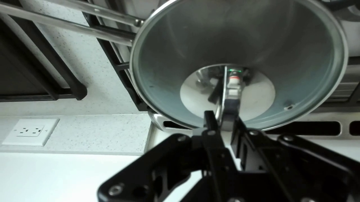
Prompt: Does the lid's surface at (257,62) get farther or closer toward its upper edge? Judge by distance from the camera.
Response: closer

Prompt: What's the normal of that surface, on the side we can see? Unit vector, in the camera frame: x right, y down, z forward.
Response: x=-0.10, y=0.63, z=-0.77

